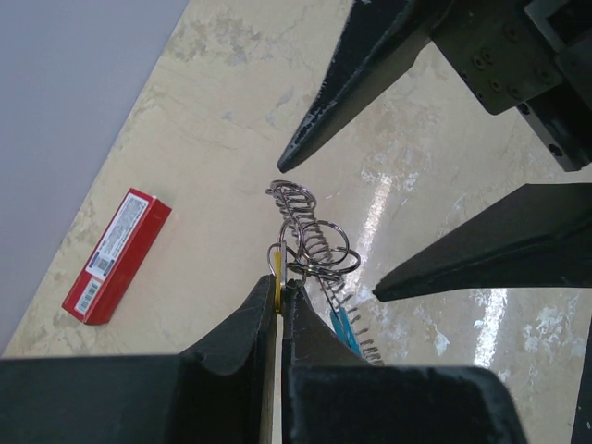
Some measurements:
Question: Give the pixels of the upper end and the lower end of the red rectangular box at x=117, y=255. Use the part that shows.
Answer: x=152, y=196 and x=79, y=321

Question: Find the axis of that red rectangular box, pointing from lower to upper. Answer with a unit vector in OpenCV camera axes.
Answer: (0.44, -0.88, 0.19)

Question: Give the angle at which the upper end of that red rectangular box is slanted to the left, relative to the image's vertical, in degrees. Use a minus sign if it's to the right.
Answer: -30

